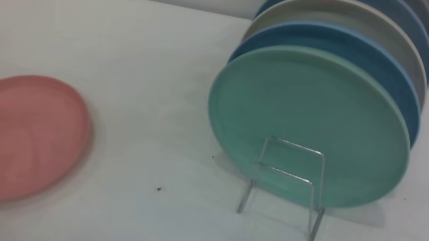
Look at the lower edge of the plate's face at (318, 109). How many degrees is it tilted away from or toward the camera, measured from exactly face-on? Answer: 45° away
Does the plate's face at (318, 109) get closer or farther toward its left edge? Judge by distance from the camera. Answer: farther
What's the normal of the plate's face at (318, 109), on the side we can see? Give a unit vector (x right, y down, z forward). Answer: (-0.45, 0.69, -0.57)
